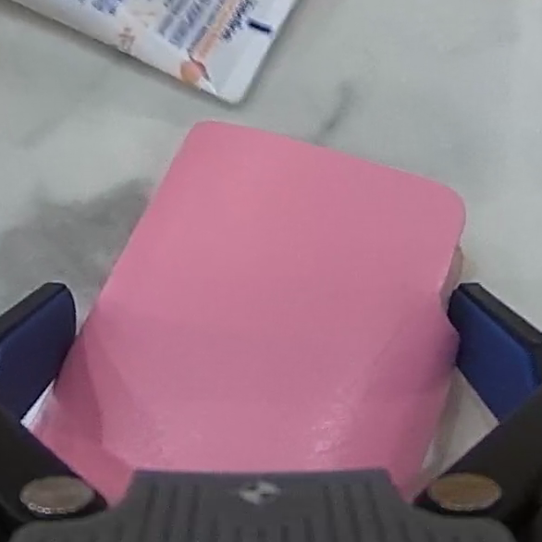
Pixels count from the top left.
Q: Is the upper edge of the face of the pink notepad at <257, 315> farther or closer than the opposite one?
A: farther
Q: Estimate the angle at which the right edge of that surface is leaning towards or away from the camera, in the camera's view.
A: towards the camera by 5°
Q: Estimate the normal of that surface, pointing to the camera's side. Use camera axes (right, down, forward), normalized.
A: (-0.06, -0.41, -0.91)
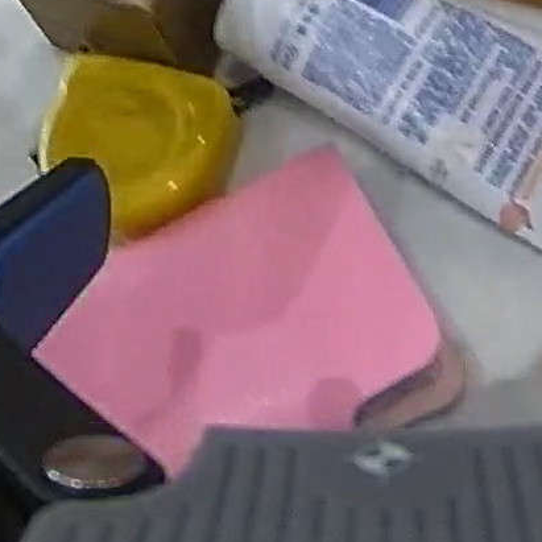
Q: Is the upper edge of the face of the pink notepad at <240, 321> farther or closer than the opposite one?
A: farther
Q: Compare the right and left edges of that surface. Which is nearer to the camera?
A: the right edge
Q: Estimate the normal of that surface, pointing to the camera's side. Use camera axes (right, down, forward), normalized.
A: (-0.31, -0.38, -0.87)
